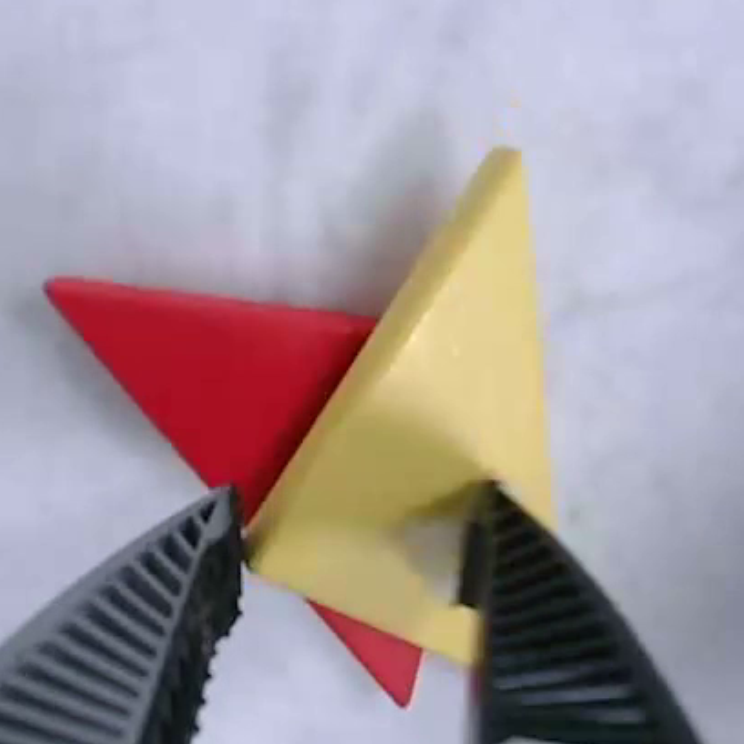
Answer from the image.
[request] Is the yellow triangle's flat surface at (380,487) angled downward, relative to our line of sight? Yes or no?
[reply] yes
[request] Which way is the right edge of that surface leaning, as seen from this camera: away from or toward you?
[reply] away from me
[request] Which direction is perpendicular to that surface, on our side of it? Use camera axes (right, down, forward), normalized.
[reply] [0.26, 0.37, -0.89]
